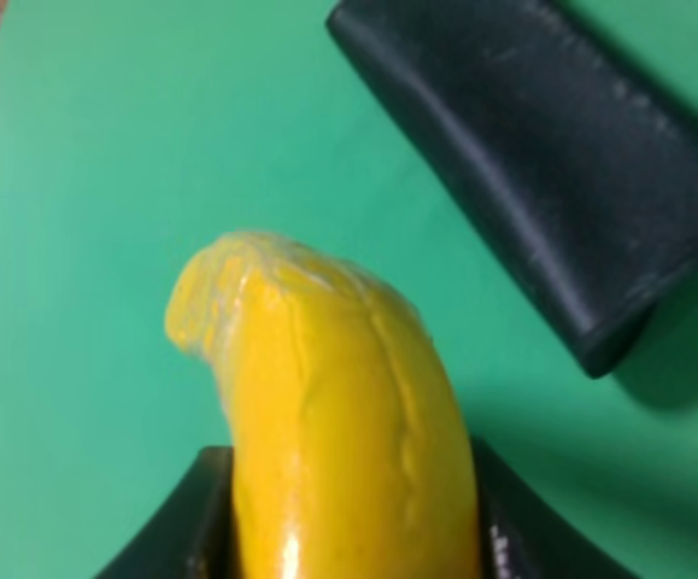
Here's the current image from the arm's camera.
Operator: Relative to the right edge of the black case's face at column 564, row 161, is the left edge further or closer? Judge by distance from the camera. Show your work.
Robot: Normal (right, down, forward): x=-0.46, y=-0.33, z=-0.83
Result: Further
